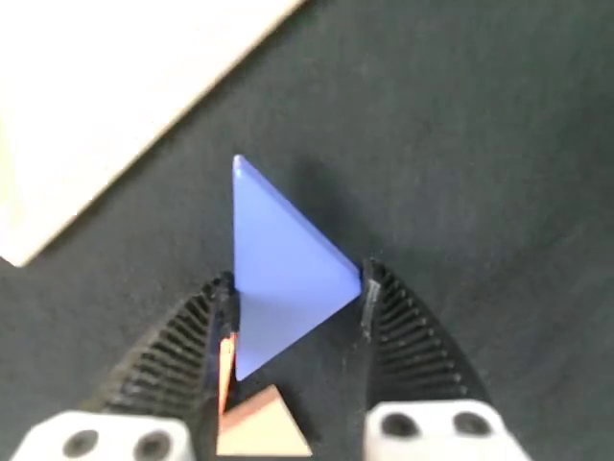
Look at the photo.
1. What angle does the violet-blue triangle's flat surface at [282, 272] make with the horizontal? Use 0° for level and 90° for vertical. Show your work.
Normal (right, down, forward): x=0.03, y=0.42, z=-0.91
Up: x=0.03, y=0.45, z=-0.89
Result: 2 degrees
